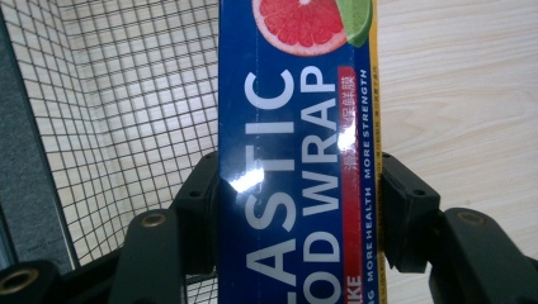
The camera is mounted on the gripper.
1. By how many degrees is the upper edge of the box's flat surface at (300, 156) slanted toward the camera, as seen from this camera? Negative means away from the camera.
-3
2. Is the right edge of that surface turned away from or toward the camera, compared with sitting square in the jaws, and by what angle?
2 deg toward
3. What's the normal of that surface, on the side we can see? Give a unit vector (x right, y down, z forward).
[-0.04, -0.06, -1.00]
